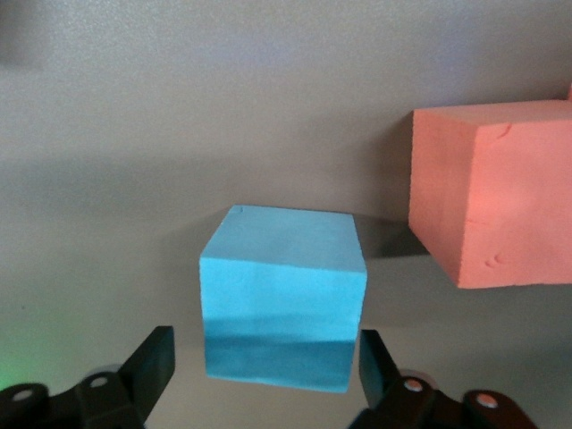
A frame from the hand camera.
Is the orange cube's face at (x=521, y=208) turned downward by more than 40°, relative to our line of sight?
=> No.
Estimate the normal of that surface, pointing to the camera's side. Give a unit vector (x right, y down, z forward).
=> [-0.05, 0.38, -0.92]
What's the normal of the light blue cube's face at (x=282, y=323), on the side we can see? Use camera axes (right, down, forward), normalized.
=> [-0.07, 0.34, -0.94]
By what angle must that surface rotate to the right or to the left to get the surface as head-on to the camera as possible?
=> Turn it 6° right.
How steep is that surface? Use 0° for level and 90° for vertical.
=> 4°.
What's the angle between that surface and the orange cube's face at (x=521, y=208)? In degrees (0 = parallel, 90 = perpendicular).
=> 3°.
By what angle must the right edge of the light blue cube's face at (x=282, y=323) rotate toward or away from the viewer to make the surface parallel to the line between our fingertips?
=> Turn it 4° away from the viewer.
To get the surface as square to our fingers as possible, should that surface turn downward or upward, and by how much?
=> Turn it 15° up.
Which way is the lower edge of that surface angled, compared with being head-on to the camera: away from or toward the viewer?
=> Away.
